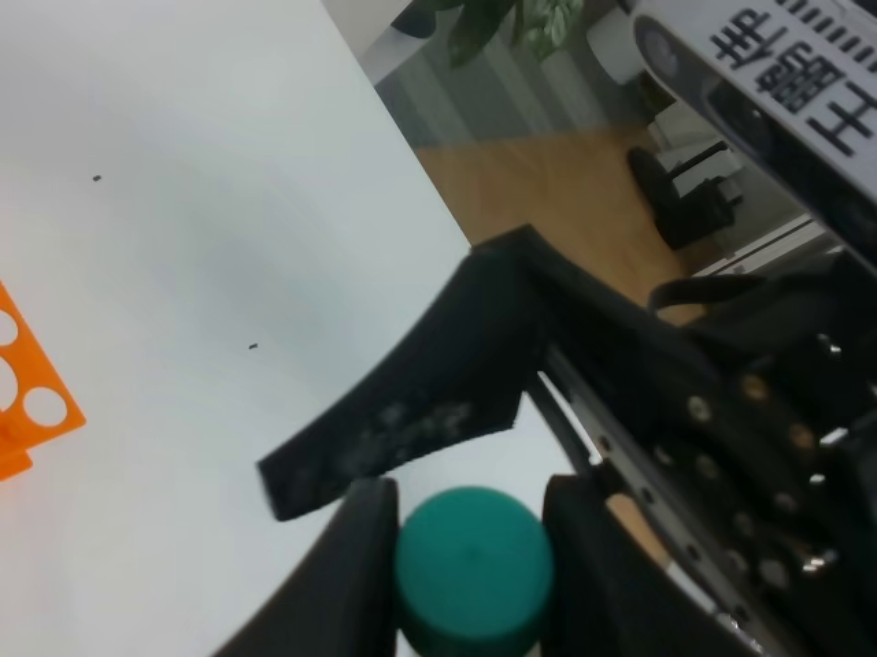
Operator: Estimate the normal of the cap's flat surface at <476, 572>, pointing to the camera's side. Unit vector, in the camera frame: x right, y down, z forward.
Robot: [-0.01, -0.71, -0.70]
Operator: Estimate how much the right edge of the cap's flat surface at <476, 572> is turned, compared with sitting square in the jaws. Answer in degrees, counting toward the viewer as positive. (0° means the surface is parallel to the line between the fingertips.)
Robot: 0
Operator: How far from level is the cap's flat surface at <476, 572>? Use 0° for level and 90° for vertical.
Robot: 48 degrees
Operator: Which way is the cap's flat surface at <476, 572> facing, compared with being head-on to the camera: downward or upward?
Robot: upward
